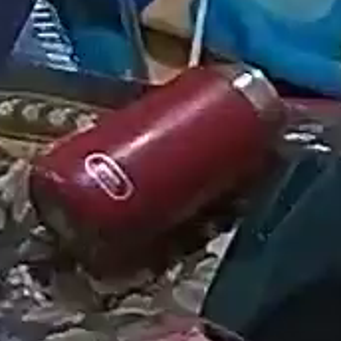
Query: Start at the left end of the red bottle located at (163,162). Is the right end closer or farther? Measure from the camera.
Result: Farther
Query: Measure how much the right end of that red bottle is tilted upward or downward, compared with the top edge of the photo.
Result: Upward by 32 degrees
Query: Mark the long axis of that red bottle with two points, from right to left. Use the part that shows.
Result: (275,90) and (50,230)
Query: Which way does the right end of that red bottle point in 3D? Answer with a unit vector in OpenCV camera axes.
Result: (0.74, -0.51, 0.43)
